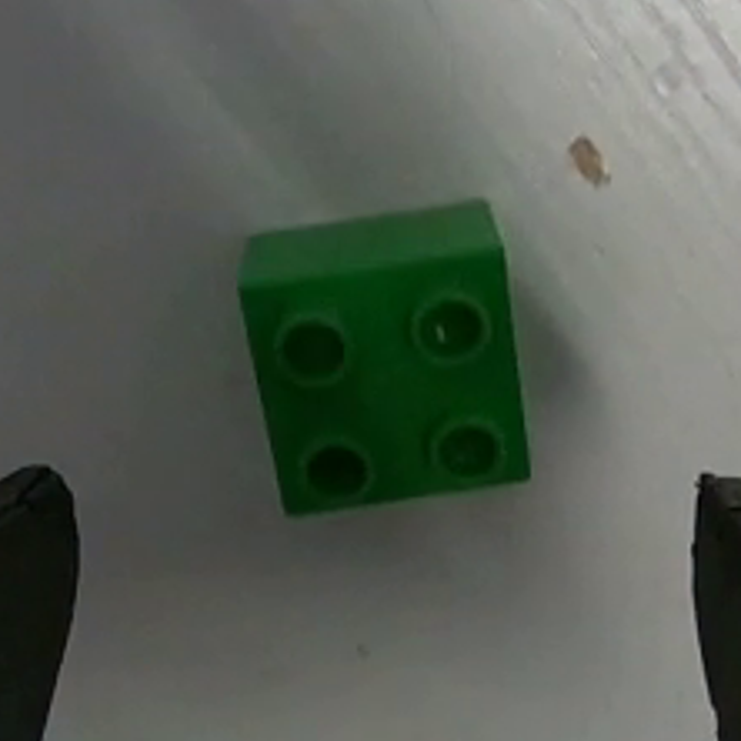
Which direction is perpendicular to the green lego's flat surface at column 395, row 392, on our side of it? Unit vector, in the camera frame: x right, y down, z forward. (0.00, 0.40, -0.92)
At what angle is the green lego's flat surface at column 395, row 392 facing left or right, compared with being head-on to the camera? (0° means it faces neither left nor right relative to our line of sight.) 1° right
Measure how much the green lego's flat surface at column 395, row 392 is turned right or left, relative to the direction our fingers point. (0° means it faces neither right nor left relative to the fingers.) 3° right
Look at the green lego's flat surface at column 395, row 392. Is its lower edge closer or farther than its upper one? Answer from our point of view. farther
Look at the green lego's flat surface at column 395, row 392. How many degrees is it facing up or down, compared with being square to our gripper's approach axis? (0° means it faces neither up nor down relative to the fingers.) 28° up
